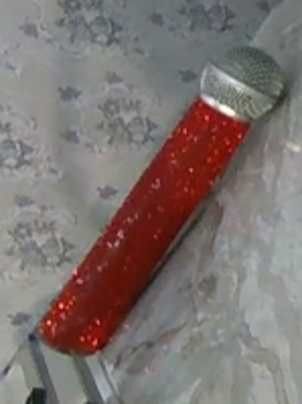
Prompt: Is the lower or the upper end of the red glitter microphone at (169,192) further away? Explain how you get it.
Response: Ends: lower (61,350); upper (263,53)
Axis, upper to lower (right, down, forward): x=-0.48, y=0.84, z=0.26
Result: lower

